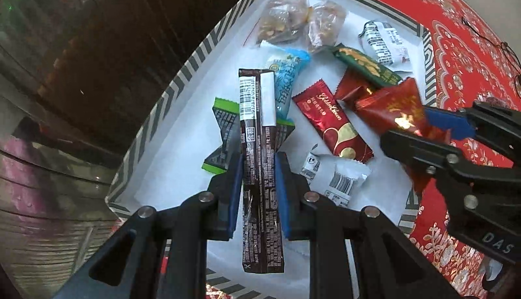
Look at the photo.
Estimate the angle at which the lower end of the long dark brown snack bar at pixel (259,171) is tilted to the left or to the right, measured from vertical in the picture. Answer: 2 degrees right.
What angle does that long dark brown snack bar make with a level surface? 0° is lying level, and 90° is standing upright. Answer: 5 degrees.
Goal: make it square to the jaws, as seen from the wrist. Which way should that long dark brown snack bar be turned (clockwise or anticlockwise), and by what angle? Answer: Turn it 3 degrees clockwise.
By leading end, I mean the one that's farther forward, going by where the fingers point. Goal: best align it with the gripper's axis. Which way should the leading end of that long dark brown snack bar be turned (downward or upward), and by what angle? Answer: Turn it 56 degrees down.
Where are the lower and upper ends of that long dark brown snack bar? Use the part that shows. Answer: (263,273) and (255,68)
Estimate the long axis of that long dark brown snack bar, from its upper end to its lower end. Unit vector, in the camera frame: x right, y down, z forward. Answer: [0.04, 0.99, -0.11]
